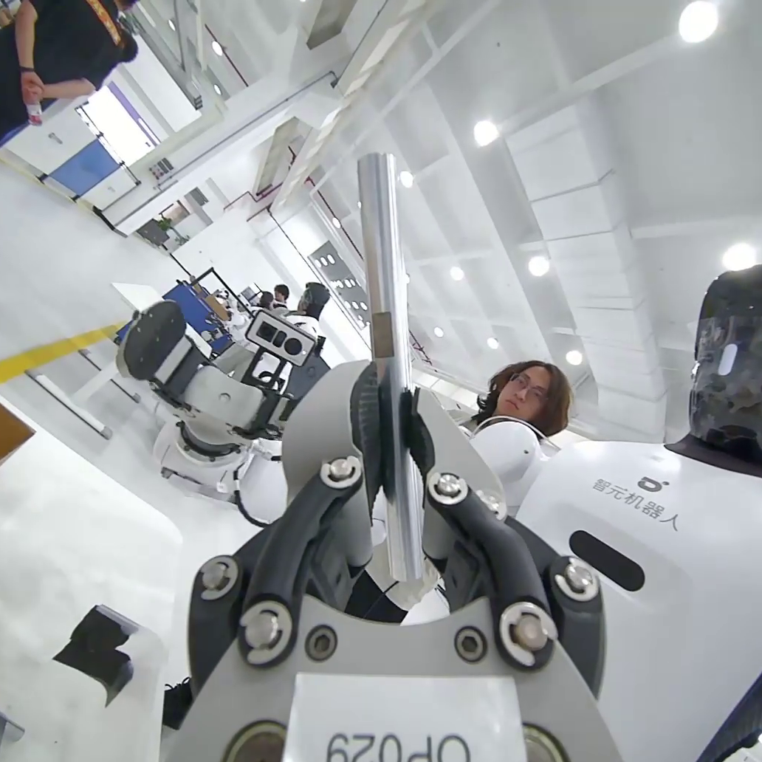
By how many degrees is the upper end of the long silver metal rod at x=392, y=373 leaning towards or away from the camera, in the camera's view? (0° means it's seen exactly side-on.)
Towards the camera by 8°
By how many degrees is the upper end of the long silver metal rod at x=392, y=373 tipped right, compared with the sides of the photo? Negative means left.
-4
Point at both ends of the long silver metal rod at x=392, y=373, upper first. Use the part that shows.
x=375, y=153 and x=409, y=580
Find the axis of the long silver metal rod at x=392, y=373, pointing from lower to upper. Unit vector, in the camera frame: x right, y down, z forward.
(-0.08, -0.99, -0.11)
